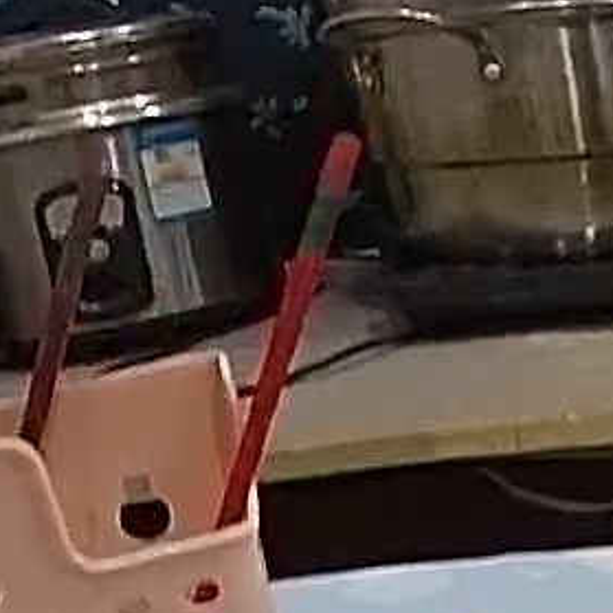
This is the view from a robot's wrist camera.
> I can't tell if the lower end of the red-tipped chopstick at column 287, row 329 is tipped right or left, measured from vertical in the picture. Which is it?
left
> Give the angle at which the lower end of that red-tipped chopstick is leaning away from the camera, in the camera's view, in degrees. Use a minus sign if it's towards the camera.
-7
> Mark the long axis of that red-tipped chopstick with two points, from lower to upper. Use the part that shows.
column 224, row 530 and column 351, row 131
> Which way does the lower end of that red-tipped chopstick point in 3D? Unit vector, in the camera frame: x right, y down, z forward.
x=-0.30, y=0.95, z=-0.14
